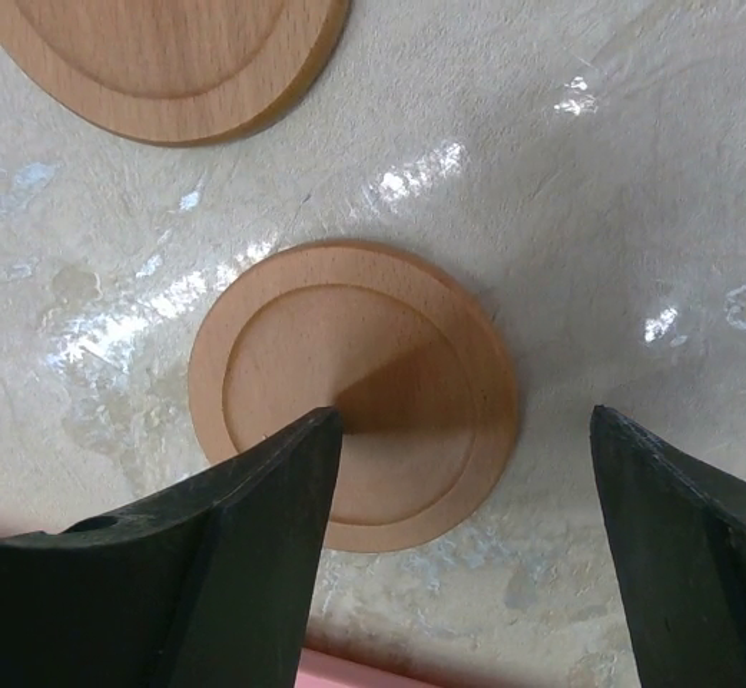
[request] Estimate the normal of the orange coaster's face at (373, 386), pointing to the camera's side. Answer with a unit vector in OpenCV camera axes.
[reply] x=-0.25, y=0.29, z=-0.92
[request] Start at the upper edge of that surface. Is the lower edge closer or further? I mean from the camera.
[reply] Further
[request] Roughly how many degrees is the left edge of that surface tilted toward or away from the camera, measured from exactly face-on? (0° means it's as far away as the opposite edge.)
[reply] 16 degrees away
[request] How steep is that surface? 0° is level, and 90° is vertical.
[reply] 1 degree
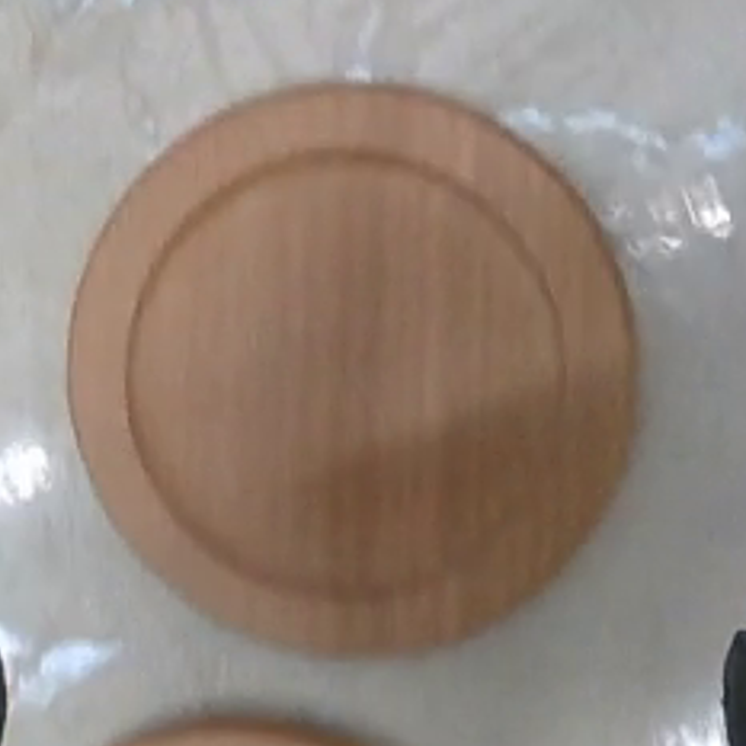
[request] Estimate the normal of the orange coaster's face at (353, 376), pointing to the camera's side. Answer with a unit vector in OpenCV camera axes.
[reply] x=-0.10, y=0.02, z=-0.99
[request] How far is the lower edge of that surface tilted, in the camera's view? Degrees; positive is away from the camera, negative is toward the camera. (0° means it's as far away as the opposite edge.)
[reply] 2
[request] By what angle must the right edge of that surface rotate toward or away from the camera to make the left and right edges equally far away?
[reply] Turn it 7 degrees away from the camera
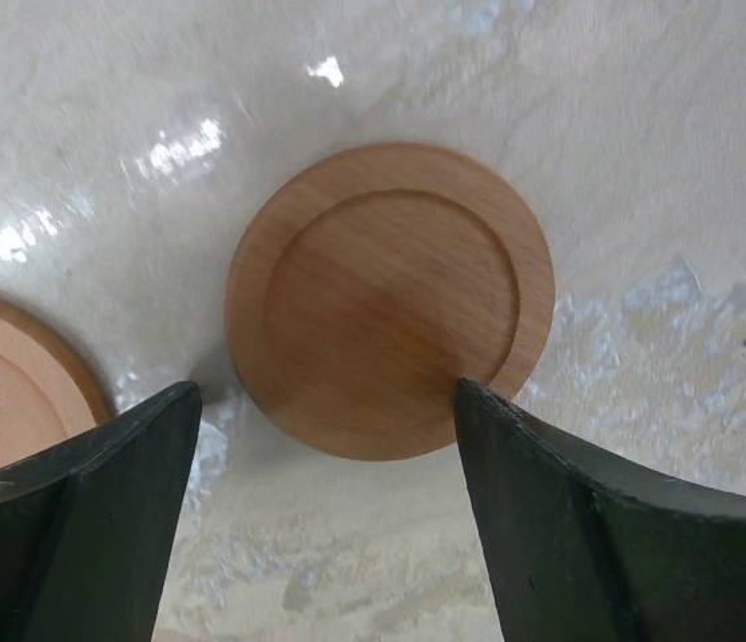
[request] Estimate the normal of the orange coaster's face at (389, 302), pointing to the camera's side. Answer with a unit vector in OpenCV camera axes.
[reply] x=0.14, y=0.35, z=-0.93
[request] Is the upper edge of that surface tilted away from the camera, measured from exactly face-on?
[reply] Nope
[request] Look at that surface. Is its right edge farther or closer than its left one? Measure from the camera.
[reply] Farther
